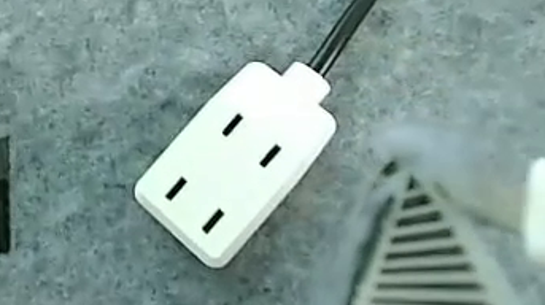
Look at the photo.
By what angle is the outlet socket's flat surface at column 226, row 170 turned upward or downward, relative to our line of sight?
7° upward.
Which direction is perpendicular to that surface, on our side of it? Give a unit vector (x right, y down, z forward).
[0.03, -0.14, -0.99]
